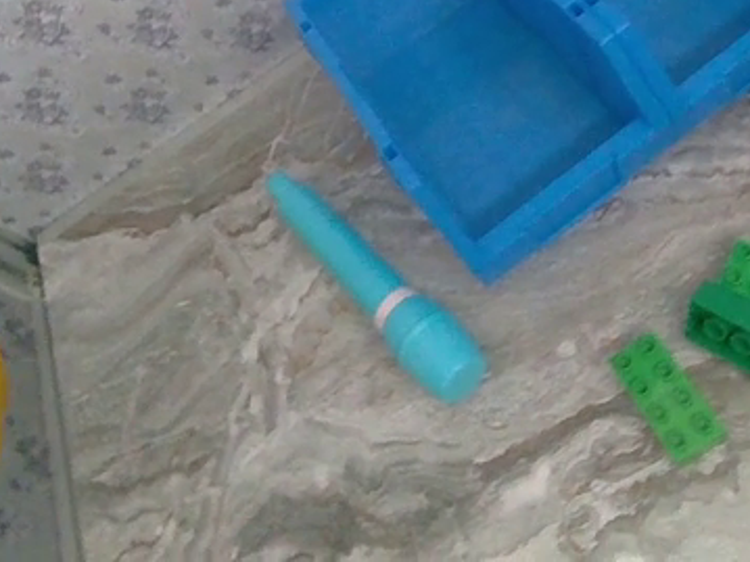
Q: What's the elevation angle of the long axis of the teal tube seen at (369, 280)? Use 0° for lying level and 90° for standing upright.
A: 6 degrees.
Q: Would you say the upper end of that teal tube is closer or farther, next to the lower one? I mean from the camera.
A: Farther.
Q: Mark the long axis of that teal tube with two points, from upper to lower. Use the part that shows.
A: (271, 175) and (473, 390)
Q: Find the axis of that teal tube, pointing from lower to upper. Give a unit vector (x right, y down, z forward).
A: (-0.55, -0.57, 0.61)
